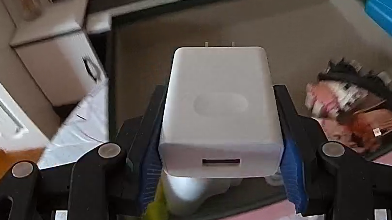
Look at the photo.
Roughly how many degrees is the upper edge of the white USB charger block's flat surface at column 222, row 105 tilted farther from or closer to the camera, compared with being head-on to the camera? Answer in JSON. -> {"direction": "farther", "degrees": 42}
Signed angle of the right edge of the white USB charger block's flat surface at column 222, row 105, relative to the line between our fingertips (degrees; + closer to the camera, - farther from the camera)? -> 1
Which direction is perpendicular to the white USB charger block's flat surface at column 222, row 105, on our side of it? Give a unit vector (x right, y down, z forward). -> x=-0.05, y=-0.66, z=-0.75
